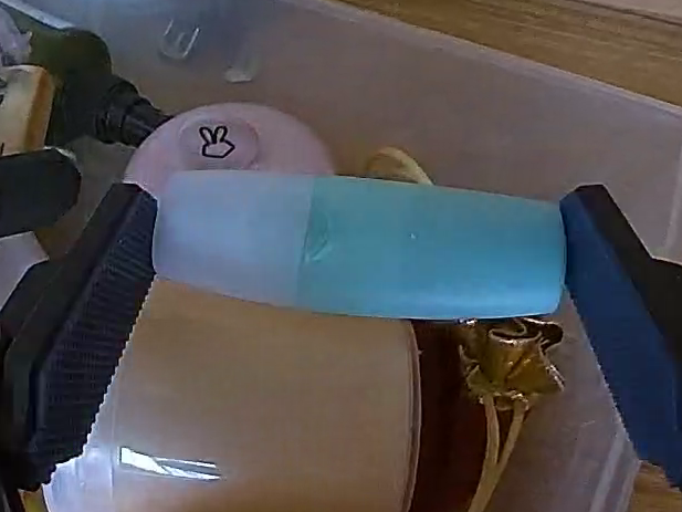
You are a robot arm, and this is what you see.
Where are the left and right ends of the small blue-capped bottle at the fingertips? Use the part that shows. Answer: (148, 223) and (568, 262)
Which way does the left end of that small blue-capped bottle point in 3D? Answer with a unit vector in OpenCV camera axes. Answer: x=-0.99, y=-0.10, z=0.11
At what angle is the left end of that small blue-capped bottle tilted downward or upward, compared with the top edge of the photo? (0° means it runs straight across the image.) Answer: 5 degrees upward
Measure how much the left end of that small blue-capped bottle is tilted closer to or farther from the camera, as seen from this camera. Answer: 5 degrees farther from the camera
